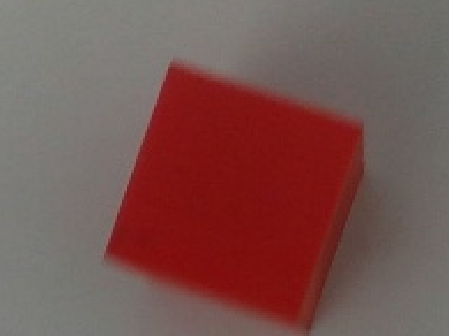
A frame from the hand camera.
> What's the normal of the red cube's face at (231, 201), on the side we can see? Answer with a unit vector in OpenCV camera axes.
(-0.15, -0.22, -0.96)
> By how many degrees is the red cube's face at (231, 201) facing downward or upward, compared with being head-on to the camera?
Up by 11°.
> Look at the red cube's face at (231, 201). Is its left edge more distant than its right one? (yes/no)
Yes.
